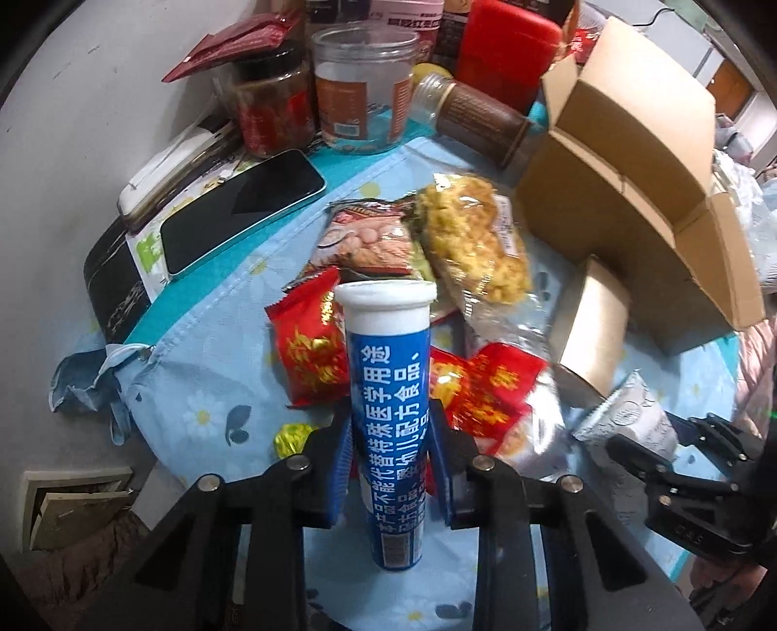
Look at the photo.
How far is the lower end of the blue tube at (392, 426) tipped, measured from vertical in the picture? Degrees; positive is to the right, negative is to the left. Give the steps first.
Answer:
Ends: lower (398, 570); upper (385, 279)
Result: 3
